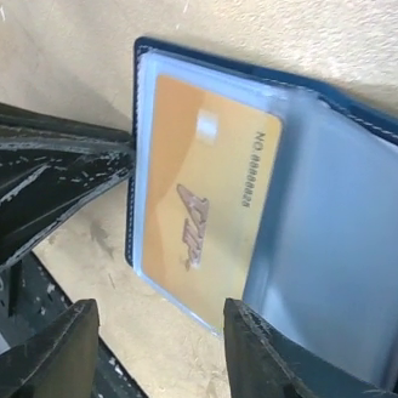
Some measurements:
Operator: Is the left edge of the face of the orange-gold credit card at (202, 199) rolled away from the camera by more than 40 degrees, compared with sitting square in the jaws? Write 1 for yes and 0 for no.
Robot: 1
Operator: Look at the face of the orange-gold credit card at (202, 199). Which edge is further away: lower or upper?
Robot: the lower edge
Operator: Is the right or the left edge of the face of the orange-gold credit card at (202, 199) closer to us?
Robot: the right edge
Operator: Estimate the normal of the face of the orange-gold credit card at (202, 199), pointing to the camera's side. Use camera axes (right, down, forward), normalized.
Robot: [-0.71, 0.25, -0.66]
